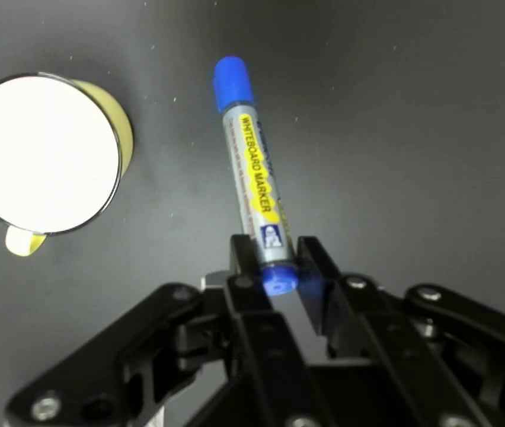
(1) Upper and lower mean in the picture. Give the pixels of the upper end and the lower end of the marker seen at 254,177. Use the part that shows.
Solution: 223,58 and 284,293
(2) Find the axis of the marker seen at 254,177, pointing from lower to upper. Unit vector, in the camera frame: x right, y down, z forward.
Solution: x=-0.20, y=-0.82, z=0.54
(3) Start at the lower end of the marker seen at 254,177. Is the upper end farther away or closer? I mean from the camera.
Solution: Farther away.
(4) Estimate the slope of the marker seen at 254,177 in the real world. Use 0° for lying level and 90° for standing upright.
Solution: 51 deg.
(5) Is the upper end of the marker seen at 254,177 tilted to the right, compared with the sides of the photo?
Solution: No.
